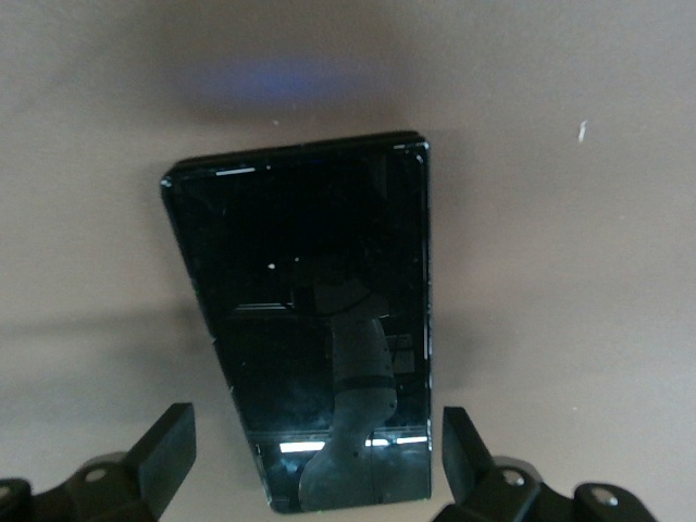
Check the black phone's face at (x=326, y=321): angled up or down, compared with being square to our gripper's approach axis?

Down

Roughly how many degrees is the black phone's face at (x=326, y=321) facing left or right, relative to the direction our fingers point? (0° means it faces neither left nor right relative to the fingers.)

3 degrees right

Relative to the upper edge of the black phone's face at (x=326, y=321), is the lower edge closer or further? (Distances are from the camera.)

Further

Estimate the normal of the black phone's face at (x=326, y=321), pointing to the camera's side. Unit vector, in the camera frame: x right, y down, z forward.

[0.05, 0.48, -0.87]

